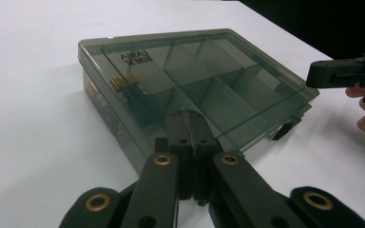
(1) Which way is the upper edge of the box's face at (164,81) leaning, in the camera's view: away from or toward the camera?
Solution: Away from the camera
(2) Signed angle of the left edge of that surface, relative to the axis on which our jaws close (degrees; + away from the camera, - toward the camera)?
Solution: -17
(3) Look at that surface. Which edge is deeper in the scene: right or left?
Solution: The right edge
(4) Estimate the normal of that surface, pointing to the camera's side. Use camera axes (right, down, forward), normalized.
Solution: (0.36, -0.65, -0.66)
